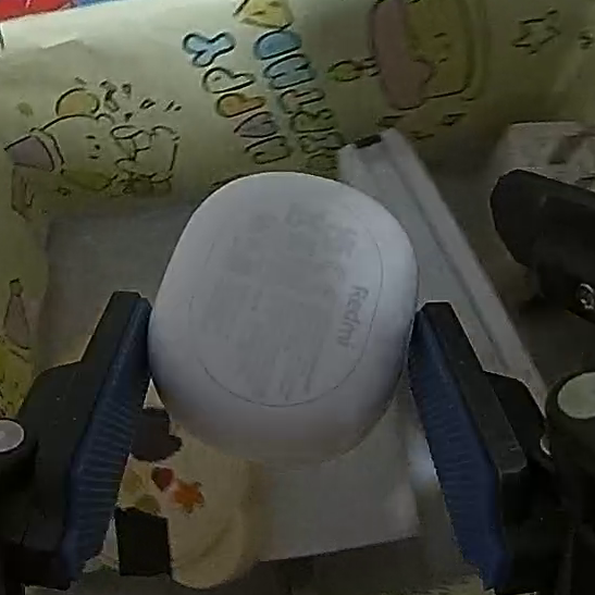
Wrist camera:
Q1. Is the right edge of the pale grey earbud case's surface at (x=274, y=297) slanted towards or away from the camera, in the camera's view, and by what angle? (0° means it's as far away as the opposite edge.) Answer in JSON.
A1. {"direction": "none", "degrees": 0}

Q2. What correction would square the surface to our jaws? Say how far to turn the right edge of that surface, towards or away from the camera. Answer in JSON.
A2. {"turn": "none", "degrees": 0}

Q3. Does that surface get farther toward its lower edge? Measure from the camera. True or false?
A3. False

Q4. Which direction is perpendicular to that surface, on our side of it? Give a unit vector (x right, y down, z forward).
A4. (0.04, -0.29, -0.96)

